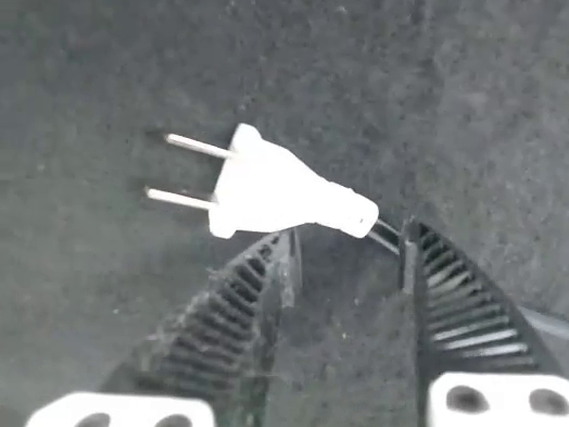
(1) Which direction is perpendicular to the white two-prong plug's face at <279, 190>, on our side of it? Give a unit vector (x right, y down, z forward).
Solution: (0.08, 0.47, -0.88)
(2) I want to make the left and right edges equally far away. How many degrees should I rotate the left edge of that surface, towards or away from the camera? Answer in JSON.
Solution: {"turn": "away", "degrees": 4}
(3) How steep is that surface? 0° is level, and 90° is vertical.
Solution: 1 deg
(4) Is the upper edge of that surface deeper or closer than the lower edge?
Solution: closer
